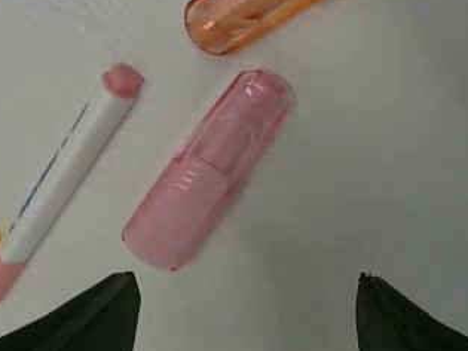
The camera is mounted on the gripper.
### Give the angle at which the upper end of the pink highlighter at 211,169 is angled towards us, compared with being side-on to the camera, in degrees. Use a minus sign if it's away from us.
21

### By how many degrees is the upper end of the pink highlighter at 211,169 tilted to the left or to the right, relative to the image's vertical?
right by 34°

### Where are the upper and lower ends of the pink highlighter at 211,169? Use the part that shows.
276,73 and 147,264

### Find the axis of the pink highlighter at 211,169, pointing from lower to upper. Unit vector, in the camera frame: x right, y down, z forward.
(0.54, -0.77, -0.34)

